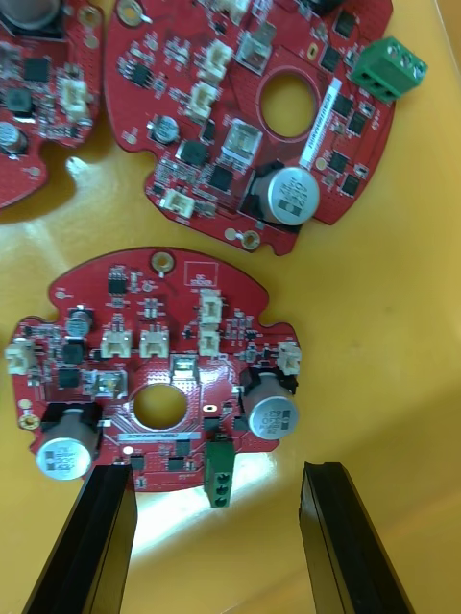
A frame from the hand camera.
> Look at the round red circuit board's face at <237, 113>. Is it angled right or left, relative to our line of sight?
right
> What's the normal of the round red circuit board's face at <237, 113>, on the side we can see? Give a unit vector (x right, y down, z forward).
x=0.29, y=0.26, z=-0.92
